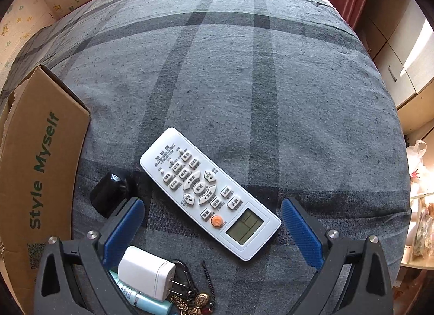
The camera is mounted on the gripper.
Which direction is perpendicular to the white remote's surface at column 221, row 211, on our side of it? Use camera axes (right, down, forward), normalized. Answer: (-0.02, -0.22, -0.98)
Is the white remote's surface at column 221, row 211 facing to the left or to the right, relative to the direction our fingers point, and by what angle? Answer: 2° left
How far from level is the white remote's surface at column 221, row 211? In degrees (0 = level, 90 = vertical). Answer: 4°
